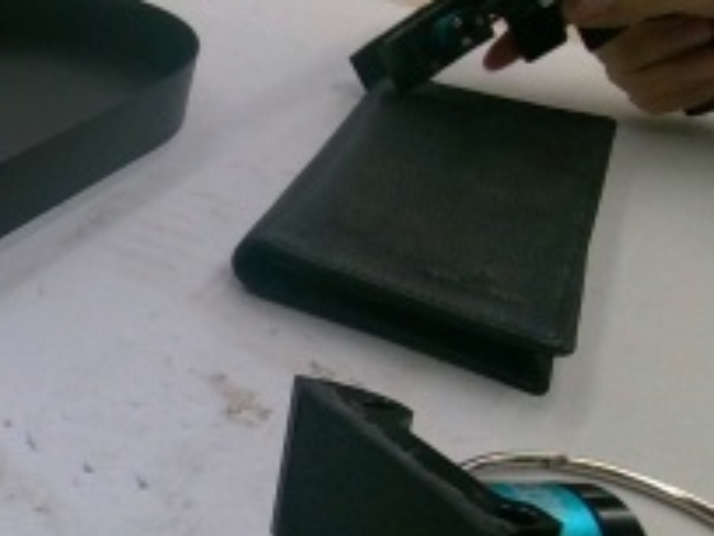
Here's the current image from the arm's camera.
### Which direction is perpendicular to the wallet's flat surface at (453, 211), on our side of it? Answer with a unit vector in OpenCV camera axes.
(0.32, -0.82, -0.47)

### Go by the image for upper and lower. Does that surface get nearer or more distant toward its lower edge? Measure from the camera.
Nearer

